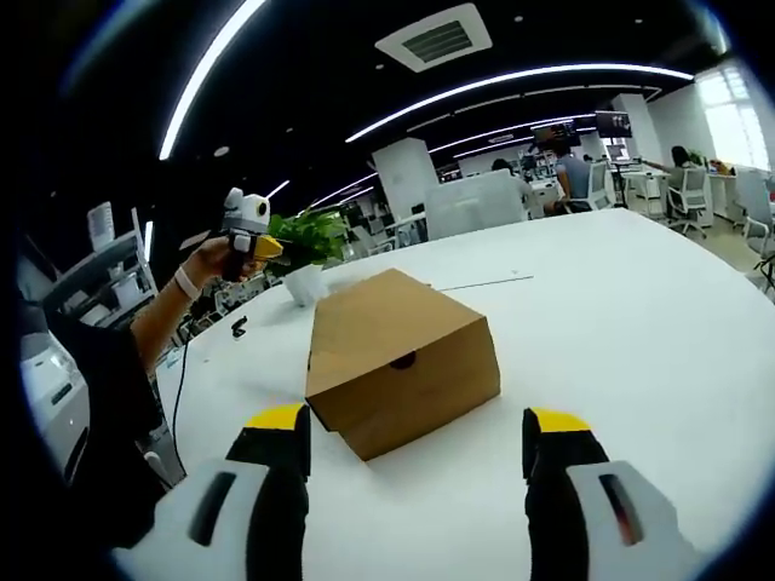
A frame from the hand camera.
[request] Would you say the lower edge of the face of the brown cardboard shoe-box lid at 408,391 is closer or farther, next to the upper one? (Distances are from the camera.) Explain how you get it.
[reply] Normal (right, down, forward): x=0.23, y=0.21, z=-0.95
Result: Farther.
